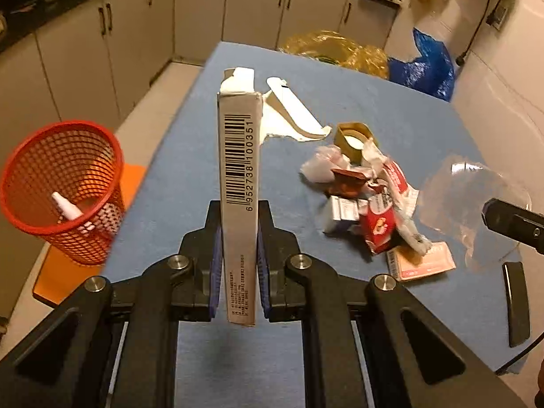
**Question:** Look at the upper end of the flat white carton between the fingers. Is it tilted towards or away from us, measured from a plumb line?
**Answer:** away

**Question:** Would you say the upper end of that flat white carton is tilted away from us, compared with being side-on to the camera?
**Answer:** nope

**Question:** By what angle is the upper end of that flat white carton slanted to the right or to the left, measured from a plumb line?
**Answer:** left by 15°

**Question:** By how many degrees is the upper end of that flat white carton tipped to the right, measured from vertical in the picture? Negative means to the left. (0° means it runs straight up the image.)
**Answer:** 0

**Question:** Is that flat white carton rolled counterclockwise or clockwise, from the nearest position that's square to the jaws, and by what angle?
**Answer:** CCW by 1°

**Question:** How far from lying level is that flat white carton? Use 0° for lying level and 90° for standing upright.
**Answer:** 59°

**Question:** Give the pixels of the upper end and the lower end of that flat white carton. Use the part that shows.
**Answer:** (x=238, y=71) and (x=240, y=326)

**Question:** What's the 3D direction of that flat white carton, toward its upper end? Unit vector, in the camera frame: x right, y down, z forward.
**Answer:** [0.04, -0.88, -0.47]

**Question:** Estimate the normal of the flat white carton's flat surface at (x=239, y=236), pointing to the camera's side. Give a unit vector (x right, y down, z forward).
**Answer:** [-0.02, 0.44, -0.90]

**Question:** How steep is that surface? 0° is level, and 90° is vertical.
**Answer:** 60°

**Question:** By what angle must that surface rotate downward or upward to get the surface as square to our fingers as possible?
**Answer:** turn it down by 3°

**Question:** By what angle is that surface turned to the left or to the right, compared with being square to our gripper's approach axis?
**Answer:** left by 8°

